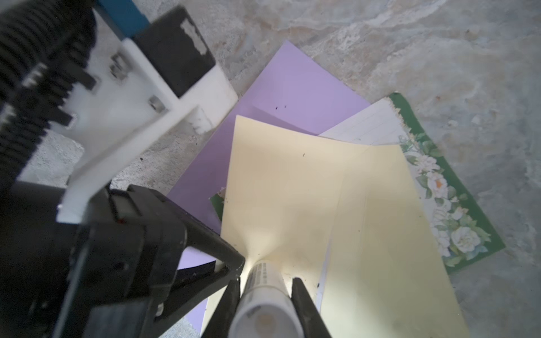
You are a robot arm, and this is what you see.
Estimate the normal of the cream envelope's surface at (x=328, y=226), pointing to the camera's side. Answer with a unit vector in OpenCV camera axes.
x=-0.05, y=-0.18, z=-0.98

